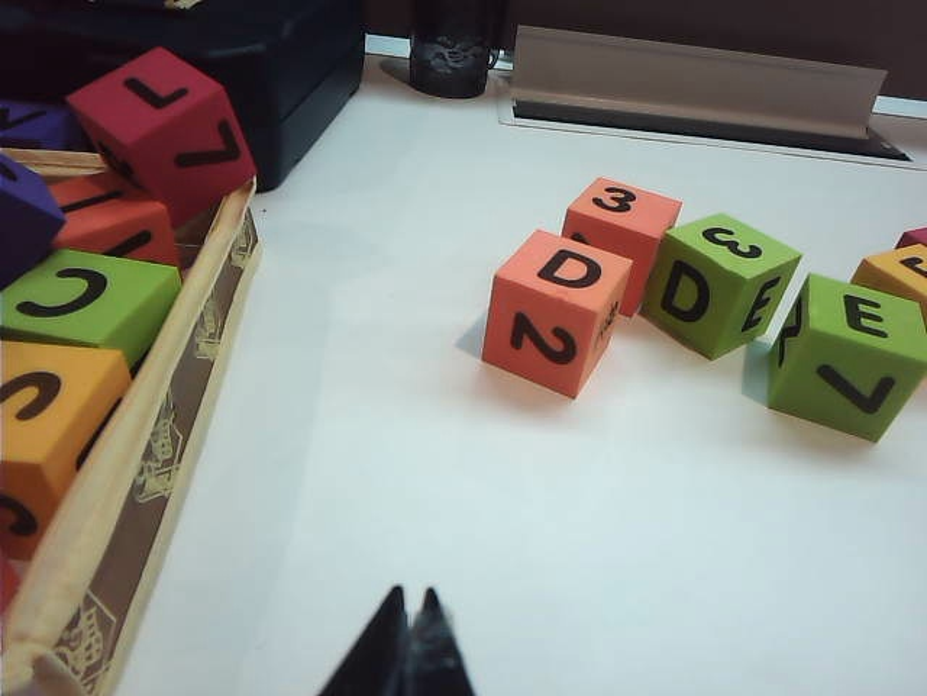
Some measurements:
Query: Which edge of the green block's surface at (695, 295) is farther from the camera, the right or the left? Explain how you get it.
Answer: Normal (right, down, forward): x=-0.79, y=0.32, z=-0.52
Result: the left edge
